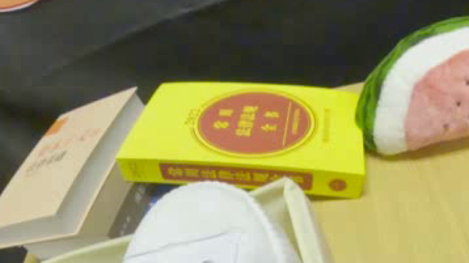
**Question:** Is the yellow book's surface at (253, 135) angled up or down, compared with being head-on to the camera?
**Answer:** up

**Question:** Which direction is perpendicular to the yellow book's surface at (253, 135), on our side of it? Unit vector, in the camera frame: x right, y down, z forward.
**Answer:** [-0.06, -0.76, -0.65]

